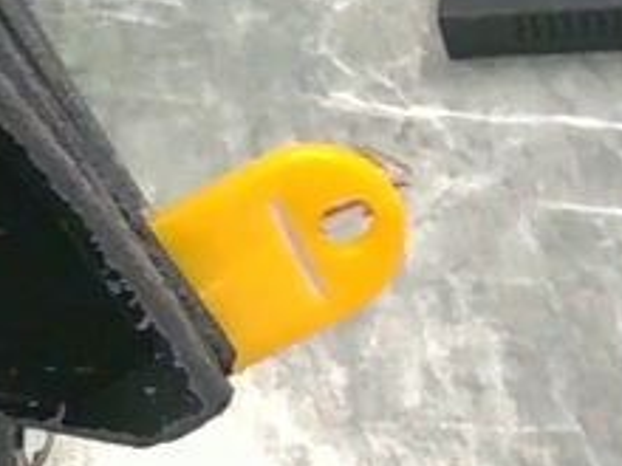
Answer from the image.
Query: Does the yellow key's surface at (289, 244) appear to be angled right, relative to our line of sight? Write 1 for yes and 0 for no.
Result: 1
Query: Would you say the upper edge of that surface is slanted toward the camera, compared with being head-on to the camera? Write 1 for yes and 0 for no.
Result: 1
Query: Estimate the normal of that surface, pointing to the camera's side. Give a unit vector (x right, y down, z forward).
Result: (0.22, 0.36, -0.91)
